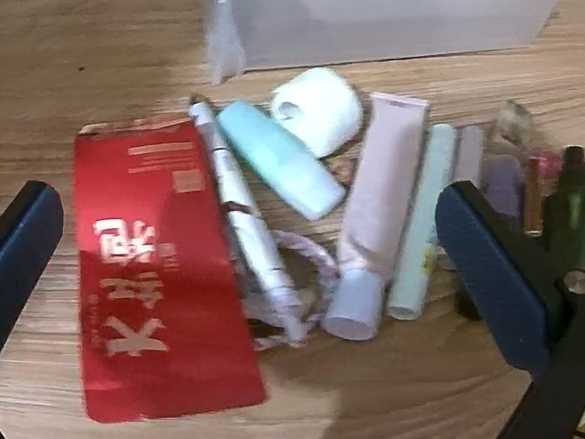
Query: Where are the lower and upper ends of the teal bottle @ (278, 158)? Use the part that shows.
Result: (331, 212) and (226, 103)
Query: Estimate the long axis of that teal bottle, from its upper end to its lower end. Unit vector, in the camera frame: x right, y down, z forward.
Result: x=0.66, y=0.72, z=-0.21
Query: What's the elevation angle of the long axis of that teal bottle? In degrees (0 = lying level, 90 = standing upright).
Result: 2 degrees
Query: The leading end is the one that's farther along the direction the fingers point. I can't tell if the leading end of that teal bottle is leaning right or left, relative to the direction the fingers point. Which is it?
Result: left
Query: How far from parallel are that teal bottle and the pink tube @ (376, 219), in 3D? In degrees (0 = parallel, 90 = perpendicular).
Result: 63 degrees
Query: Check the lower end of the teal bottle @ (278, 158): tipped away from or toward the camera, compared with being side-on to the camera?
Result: toward
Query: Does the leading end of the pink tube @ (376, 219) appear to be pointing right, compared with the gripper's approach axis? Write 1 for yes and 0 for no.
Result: 1
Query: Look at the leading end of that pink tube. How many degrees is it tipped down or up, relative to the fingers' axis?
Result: up by 18 degrees
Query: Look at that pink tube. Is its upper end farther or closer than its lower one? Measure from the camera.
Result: farther
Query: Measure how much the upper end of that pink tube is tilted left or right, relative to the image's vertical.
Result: right by 15 degrees
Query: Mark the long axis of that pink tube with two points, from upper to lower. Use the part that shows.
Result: (404, 96) and (339, 338)
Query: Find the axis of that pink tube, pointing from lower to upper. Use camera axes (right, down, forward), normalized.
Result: x=0.32, y=-0.75, z=0.57
